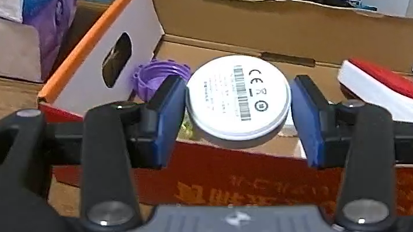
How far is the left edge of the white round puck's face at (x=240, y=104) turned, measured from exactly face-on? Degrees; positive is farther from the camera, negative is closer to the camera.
0
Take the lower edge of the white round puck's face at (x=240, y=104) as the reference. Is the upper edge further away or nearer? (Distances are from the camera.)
further away
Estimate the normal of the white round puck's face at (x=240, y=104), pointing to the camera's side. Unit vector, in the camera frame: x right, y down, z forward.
[-0.06, -0.49, -0.87]
